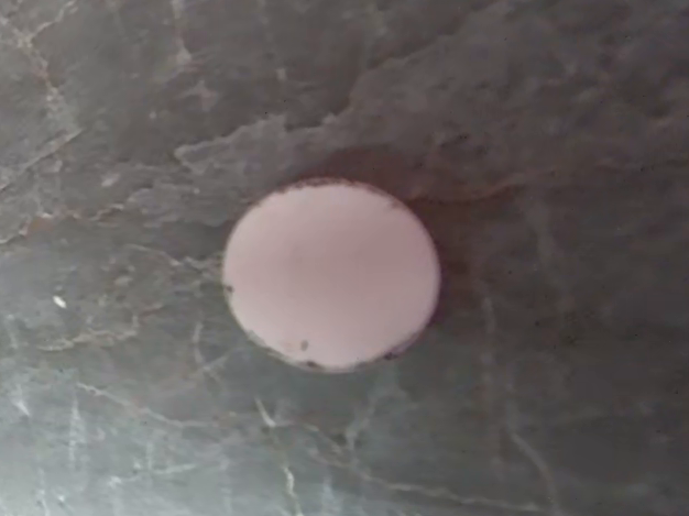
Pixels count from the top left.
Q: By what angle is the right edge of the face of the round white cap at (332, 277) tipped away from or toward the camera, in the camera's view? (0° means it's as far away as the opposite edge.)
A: 2° toward
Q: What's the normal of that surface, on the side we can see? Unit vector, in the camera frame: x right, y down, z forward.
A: [-0.02, -0.01, -1.00]
